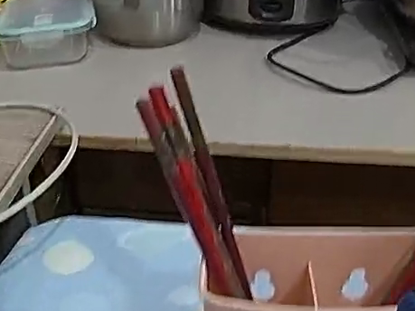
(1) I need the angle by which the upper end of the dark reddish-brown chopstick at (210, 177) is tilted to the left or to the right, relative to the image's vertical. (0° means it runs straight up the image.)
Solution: To the left by 18°
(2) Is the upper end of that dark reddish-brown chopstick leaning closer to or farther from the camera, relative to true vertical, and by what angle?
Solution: Farther from the camera by 10°
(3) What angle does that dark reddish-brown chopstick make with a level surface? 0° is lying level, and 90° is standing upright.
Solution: 72°
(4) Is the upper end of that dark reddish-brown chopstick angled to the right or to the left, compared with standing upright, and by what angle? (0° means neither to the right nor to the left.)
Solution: To the left by 16°
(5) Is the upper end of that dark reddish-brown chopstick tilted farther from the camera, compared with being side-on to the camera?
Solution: No
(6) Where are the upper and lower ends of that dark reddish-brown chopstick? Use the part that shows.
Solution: (175, 67) and (244, 287)
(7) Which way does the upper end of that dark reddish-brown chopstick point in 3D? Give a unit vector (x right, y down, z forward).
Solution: (-0.28, -0.89, -0.37)
